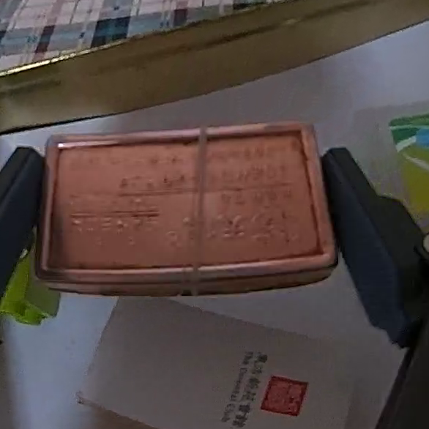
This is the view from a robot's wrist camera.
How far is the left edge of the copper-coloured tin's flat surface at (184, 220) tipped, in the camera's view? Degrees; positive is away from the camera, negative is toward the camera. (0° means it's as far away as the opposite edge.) 5
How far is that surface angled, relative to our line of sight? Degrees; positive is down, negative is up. -17
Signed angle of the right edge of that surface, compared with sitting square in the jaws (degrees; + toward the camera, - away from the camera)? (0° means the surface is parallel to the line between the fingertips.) 6
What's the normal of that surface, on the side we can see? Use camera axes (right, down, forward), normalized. [-0.03, -0.30, -0.95]
